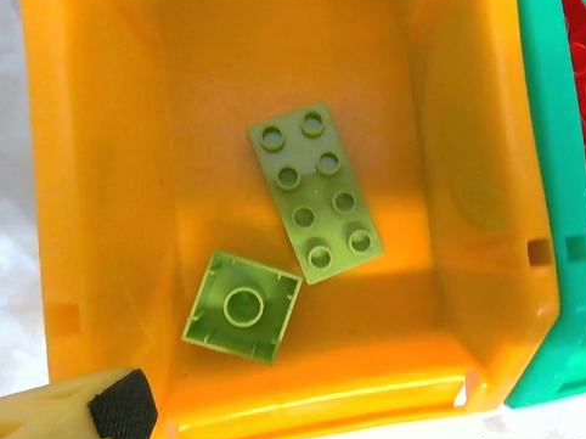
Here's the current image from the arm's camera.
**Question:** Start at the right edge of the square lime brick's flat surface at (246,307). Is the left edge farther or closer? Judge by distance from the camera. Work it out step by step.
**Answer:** Normal (right, down, forward): (-0.10, -0.05, -0.99)
Result: farther

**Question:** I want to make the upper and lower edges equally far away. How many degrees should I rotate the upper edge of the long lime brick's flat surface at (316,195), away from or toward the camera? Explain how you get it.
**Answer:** Normal (right, down, forward): (-0.04, -0.06, -1.00)
Result: turn it toward the camera by 7°

